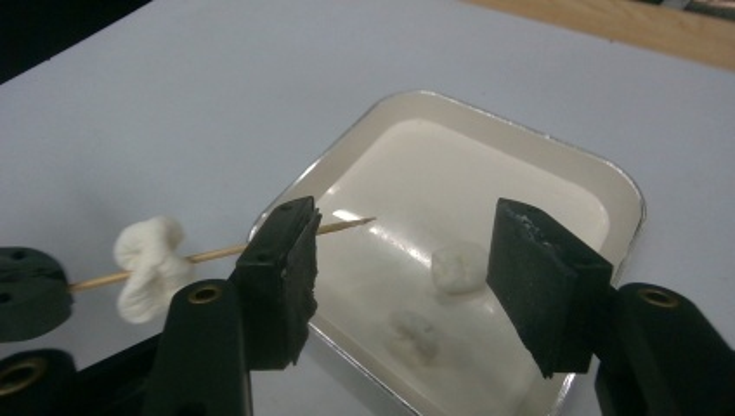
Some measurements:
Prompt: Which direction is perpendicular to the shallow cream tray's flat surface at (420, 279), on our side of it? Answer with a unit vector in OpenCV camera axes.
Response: (-0.13, -0.56, -0.82)

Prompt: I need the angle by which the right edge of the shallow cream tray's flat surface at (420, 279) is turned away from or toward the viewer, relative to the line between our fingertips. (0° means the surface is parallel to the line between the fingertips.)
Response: toward by 8°

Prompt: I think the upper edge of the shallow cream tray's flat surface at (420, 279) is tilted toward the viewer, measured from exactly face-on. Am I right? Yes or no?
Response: no

